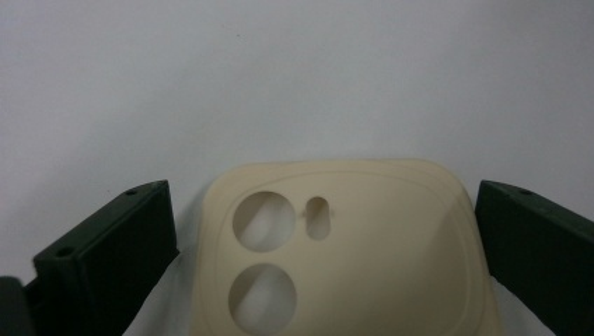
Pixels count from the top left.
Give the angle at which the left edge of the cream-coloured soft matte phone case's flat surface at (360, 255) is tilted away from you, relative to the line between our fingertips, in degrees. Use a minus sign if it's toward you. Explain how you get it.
Normal (right, down, forward): x=0.00, y=-0.38, z=-0.92
Line between the fingertips: x=1.00, y=0.00, z=0.00
Result: 0

